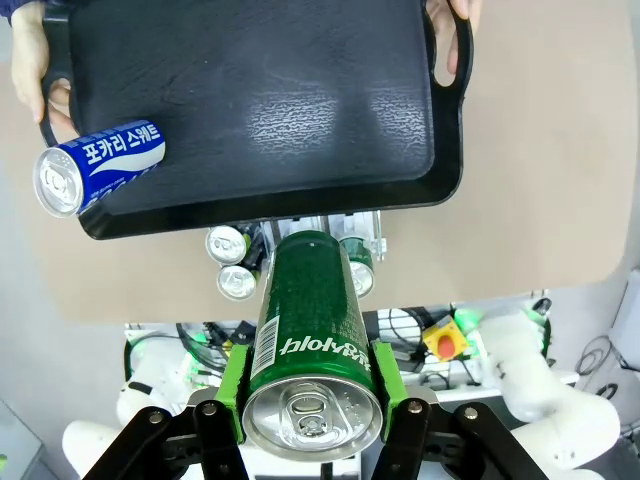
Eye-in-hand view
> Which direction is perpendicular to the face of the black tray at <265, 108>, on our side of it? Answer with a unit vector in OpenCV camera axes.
x=-0.07, y=0.42, z=-0.90
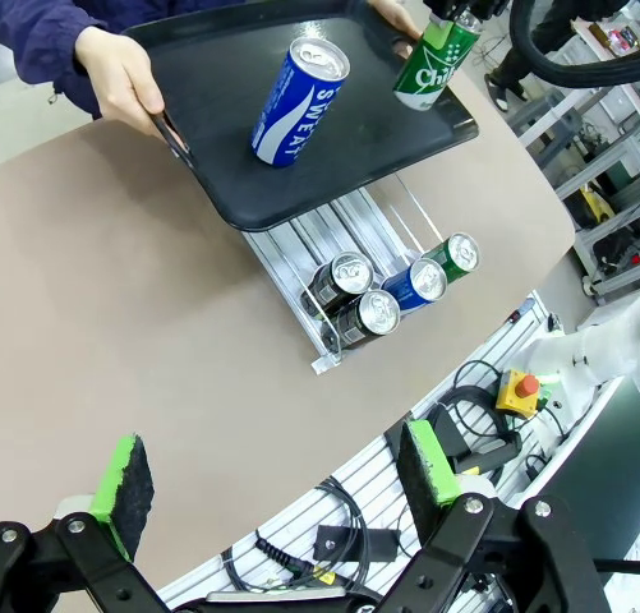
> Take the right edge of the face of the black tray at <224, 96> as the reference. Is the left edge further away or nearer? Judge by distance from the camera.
Nearer
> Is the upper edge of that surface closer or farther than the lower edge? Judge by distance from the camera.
Farther
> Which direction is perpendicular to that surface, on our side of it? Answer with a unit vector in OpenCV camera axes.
x=0.38, y=-0.27, z=-0.89
